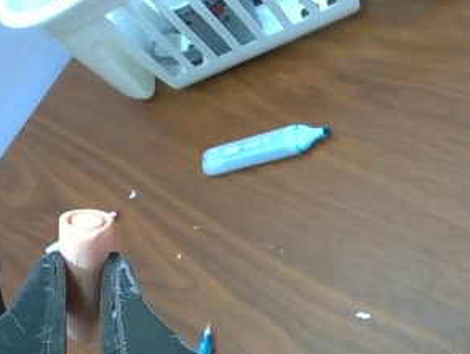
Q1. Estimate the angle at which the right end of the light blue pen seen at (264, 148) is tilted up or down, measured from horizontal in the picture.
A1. 15° up

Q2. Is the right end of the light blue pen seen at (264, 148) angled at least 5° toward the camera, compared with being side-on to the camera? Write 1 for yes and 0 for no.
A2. 1

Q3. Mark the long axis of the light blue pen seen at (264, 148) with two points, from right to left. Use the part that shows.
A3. (330, 130) and (201, 165)

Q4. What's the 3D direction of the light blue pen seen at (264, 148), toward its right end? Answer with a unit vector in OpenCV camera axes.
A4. x=0.89, y=-0.22, z=-0.40

